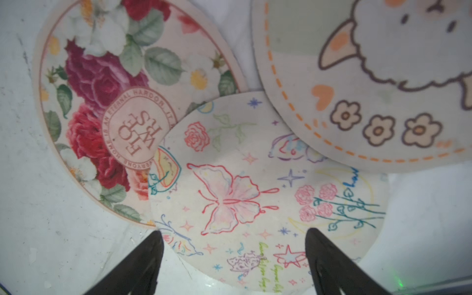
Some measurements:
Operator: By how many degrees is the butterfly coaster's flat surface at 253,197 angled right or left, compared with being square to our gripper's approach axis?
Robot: Left by 8 degrees
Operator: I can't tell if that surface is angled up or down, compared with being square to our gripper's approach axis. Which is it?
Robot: Up
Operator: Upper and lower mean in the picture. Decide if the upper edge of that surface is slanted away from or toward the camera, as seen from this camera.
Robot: Toward
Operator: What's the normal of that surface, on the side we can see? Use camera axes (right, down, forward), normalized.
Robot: (-0.13, 0.32, -0.94)
